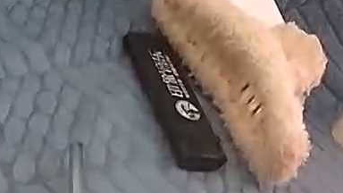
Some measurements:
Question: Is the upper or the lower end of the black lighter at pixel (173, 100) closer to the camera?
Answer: The lower end.

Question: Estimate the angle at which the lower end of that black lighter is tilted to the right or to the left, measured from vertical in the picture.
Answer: 26 deg to the right.

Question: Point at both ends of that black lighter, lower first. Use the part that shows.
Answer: (209, 174) and (136, 27)

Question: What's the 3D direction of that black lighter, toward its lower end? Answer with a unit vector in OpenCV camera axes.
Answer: (0.34, 0.71, -0.62)

